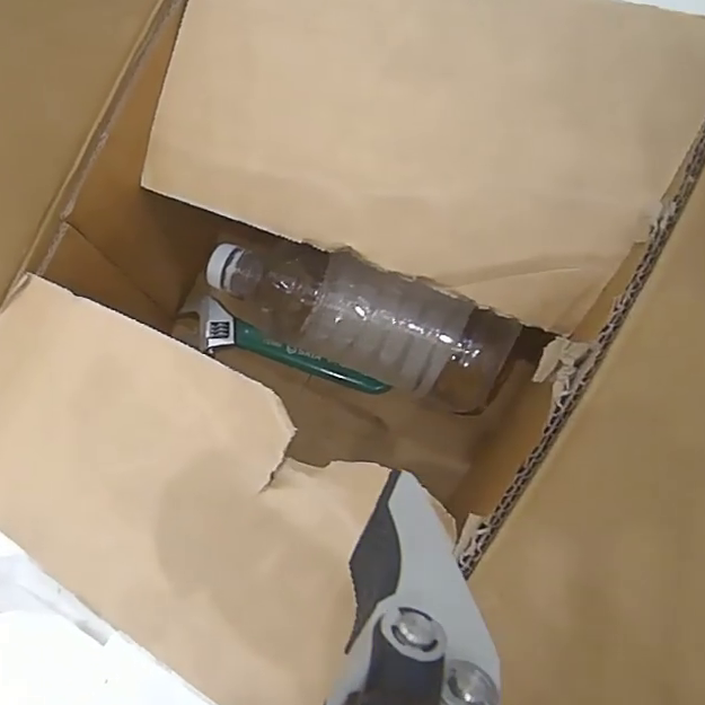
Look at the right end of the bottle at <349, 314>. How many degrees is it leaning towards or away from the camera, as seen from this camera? 17° towards the camera
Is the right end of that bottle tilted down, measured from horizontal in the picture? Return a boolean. true
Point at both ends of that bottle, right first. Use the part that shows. <504, 379> and <210, 257>
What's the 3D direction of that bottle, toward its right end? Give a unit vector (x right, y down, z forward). (0.87, 0.43, -0.25)
